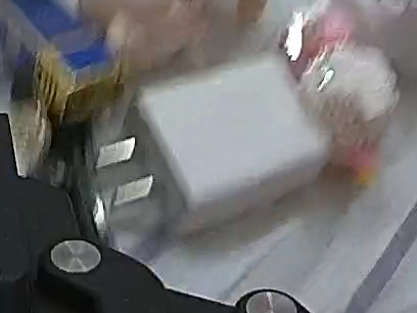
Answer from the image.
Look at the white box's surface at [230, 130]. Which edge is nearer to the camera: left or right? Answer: the left edge
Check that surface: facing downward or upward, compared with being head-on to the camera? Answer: up
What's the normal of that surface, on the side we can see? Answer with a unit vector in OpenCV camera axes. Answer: x=0.34, y=-0.47, z=-0.82
